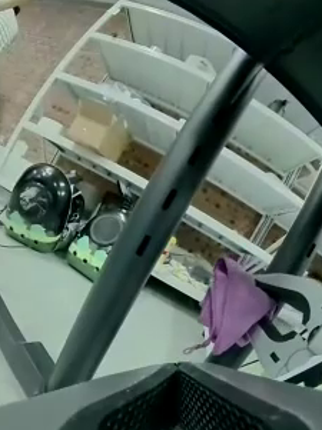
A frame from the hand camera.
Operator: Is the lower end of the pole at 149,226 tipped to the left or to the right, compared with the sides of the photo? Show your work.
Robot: Ends: lower 63,395; upper 252,58
Result: To the left
